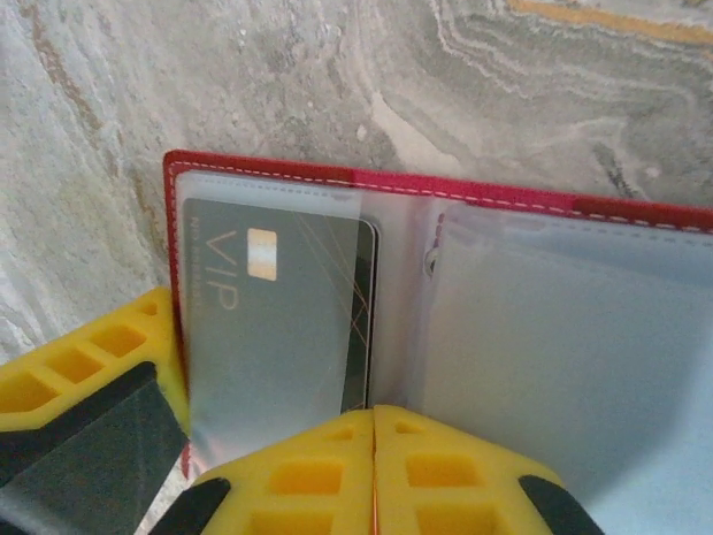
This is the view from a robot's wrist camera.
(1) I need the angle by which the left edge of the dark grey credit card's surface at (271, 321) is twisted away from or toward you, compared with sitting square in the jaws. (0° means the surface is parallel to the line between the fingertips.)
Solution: 26° away from me
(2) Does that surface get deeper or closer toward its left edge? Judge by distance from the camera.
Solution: deeper
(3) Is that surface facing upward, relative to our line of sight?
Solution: no
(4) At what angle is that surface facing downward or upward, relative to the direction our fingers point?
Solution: 15° upward
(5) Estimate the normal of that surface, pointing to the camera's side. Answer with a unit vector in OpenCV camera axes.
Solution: x=-0.47, y=0.19, z=-0.86
